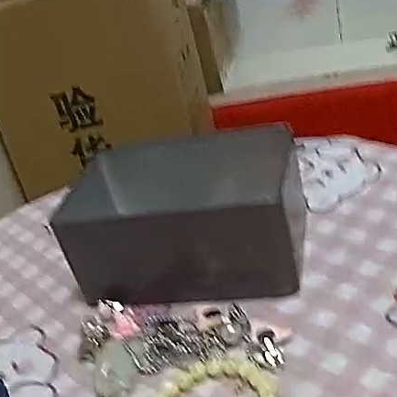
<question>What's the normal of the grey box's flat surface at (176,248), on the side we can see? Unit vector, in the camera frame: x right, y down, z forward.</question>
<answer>(-0.20, 0.54, -0.82)</answer>
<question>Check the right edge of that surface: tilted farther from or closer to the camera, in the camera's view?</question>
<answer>Closer.</answer>
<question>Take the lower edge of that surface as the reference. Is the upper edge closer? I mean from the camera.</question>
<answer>Yes.</answer>
